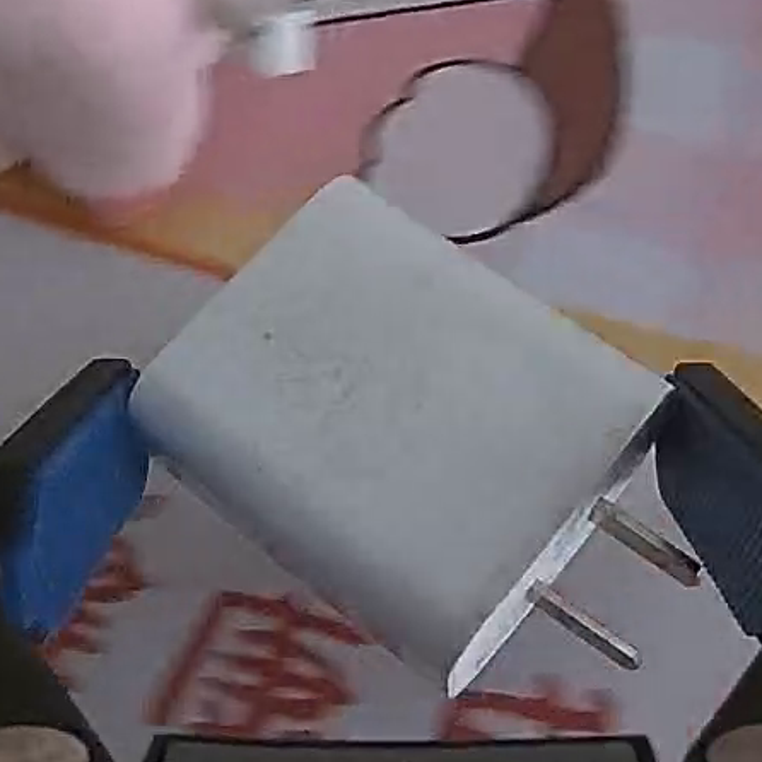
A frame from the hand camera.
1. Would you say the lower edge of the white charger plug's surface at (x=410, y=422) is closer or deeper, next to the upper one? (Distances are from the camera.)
closer
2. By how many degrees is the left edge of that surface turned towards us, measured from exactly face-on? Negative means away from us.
-3
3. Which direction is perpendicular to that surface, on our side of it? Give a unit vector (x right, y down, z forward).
(-0.06, -0.37, -0.93)
